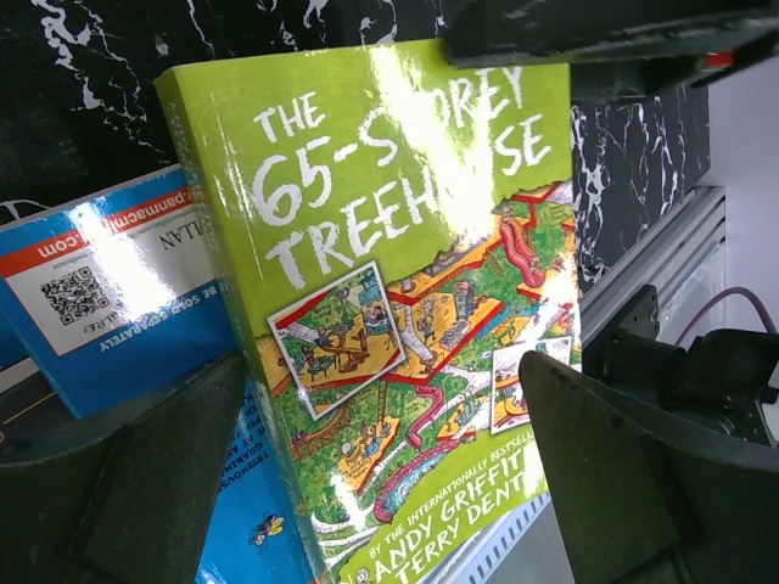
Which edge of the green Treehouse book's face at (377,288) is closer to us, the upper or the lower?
upper

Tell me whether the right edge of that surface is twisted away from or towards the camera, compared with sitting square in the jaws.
away

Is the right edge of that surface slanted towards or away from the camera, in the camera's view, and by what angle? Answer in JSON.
{"direction": "away", "degrees": 30}

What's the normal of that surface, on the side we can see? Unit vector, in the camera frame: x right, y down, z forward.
(0.52, 0.21, -0.83)

